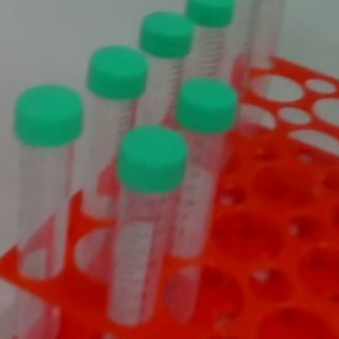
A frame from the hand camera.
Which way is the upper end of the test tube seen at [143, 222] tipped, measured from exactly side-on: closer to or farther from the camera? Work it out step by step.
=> Ends: upper [158, 125]; lower [128, 326]
Axis, lower to upper (right, down, forward): [0.12, -0.79, -0.60]
Result: Closer.
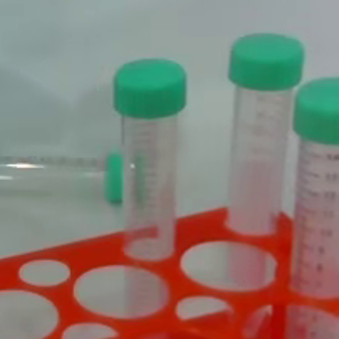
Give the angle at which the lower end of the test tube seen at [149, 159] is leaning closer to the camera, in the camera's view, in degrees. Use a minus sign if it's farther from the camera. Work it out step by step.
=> Ends: lower [148, 260]; upper [149, 59]
Axis, upper to lower (right, down, forward): [-0.02, 0.78, 0.63]
Result: -39
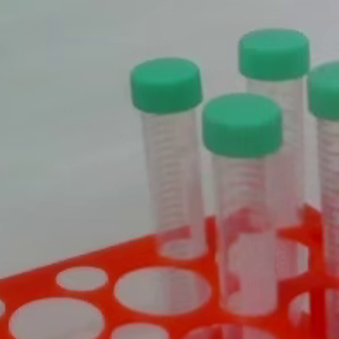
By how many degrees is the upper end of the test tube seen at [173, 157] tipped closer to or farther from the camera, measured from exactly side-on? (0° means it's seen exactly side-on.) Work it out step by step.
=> Ends: upper [164, 58]; lower [183, 259]
Axis, lower to upper (right, down, forward): [-0.06, -0.80, -0.59]
Result: Closer by 36 degrees.
